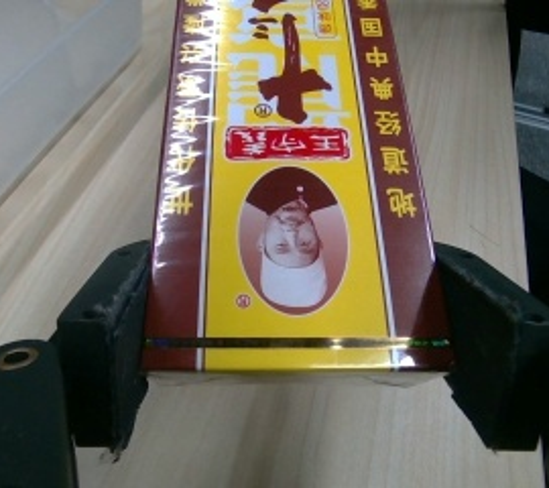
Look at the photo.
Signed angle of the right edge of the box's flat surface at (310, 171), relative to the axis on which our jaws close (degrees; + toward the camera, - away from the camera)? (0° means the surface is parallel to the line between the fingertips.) -1
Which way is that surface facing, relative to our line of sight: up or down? Up.
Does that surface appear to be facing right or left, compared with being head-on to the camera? Right.
